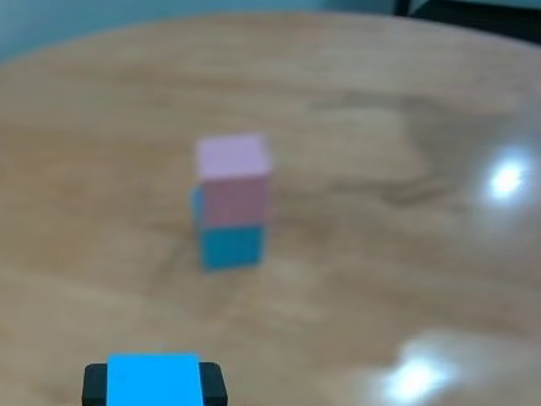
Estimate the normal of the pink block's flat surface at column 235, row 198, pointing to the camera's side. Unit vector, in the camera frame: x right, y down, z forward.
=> x=0.18, y=0.66, z=-0.73
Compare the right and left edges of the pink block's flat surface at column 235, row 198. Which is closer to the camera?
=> Left.
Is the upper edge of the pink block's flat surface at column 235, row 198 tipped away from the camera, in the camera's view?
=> No.
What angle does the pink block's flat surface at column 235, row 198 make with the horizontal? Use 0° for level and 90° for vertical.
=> 89 deg.
